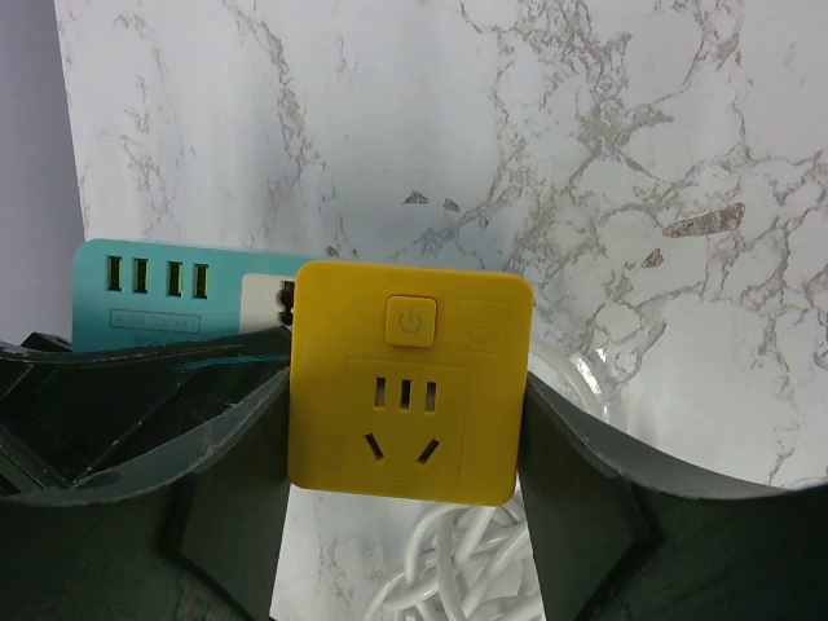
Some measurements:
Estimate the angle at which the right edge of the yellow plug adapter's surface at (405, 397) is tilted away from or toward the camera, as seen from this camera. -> 4° toward
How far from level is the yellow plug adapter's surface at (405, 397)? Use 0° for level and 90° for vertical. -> 32°
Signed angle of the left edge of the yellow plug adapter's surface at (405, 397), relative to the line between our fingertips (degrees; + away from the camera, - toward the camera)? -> 3
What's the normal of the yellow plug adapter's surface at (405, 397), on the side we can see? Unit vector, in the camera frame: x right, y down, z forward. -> [-0.05, 0.03, -1.00]
